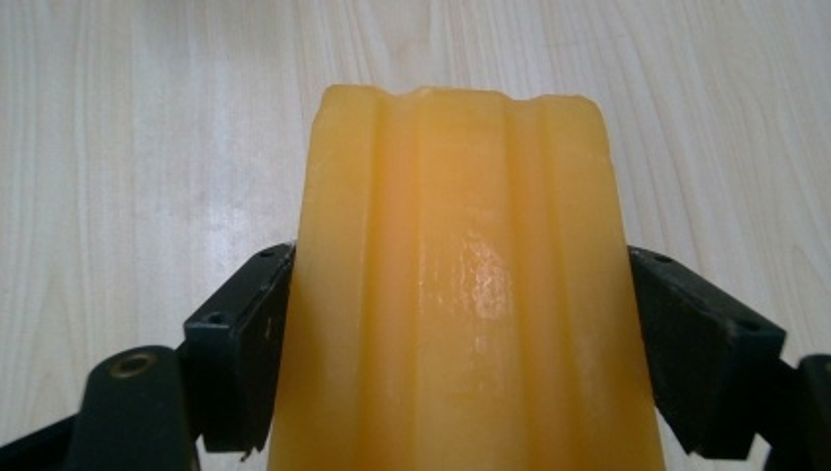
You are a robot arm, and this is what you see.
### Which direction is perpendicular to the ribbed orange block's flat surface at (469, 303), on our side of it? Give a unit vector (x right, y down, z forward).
(0.01, -0.31, -0.95)

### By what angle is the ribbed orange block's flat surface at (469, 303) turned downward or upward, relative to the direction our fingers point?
36 deg up.

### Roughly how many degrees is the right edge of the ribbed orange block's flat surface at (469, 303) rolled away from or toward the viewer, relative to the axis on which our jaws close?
0 deg.

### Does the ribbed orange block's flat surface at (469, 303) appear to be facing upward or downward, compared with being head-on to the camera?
Up.

